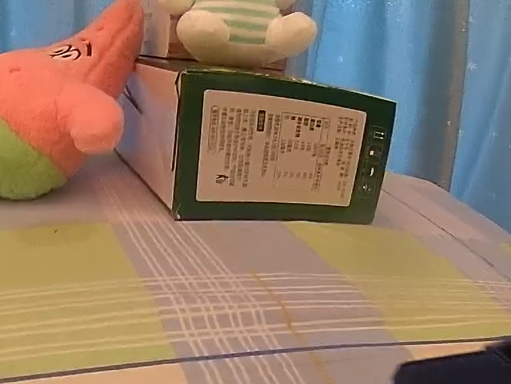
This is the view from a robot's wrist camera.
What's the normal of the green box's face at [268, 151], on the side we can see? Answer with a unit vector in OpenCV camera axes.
(0.42, 0.28, -0.86)

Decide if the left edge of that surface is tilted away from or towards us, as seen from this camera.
Towards

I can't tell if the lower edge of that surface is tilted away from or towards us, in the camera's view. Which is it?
Away

